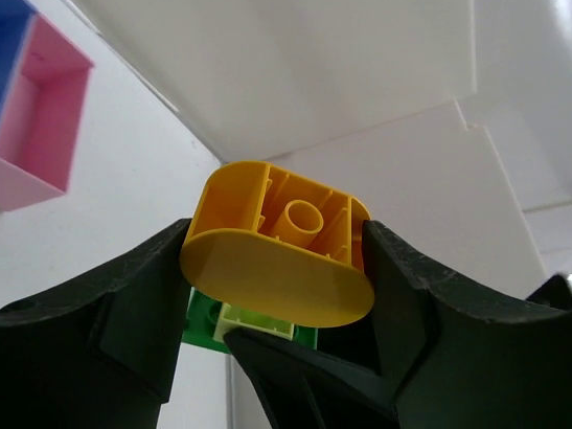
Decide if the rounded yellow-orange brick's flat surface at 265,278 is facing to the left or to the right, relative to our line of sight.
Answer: Left.
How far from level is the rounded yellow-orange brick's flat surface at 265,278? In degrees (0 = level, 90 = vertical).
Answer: 87°.
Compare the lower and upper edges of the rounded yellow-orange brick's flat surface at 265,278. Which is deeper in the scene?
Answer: Lower.
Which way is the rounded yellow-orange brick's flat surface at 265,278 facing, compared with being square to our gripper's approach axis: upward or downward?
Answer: Up.
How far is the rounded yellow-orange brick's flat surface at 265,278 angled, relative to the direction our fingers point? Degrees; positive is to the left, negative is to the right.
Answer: 5
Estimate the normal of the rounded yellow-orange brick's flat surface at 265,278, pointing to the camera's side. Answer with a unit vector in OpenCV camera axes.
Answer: x=-0.09, y=0.67, z=-0.74
